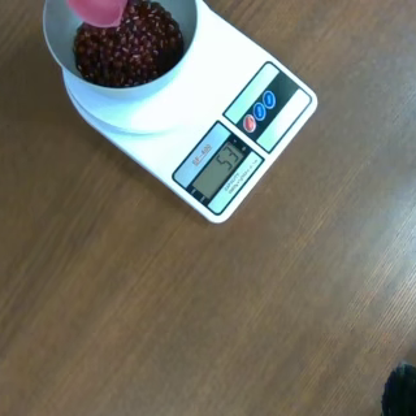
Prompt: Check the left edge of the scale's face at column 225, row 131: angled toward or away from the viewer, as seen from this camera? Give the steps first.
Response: Normal (right, down, forward): (0.13, -0.10, -0.99)
Result: toward

